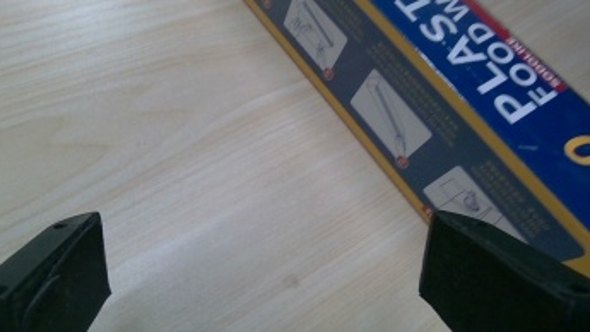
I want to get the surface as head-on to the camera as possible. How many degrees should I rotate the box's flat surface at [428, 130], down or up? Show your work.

Normal (right, down, forward): x=-0.71, y=0.36, z=-0.61
Result: turn it up by 20 degrees

